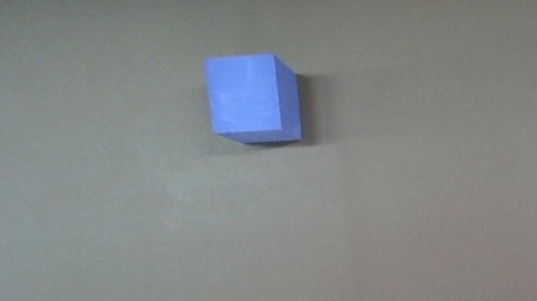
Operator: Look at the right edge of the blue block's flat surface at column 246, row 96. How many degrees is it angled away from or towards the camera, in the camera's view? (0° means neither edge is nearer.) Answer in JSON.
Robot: {"direction": "towards", "degrees": 21}
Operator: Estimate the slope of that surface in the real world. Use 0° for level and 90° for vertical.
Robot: 0°
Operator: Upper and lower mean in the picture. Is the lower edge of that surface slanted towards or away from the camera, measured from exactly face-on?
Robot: Towards
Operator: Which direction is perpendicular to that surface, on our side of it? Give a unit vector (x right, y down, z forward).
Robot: (-0.32, -0.10, -0.94)
